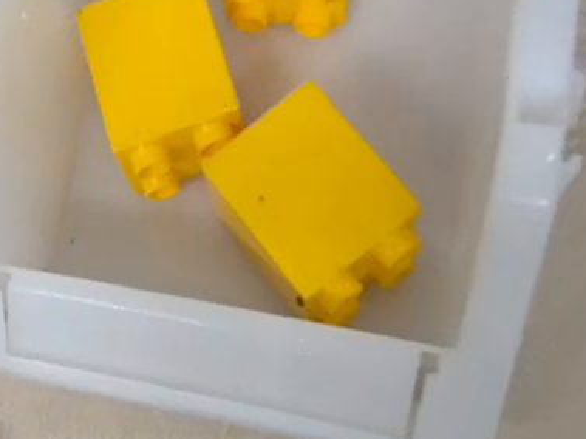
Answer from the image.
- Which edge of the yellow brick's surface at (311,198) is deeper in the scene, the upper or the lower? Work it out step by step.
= Normal (right, down, forward): [-0.03, -0.29, -0.96]
Result: upper
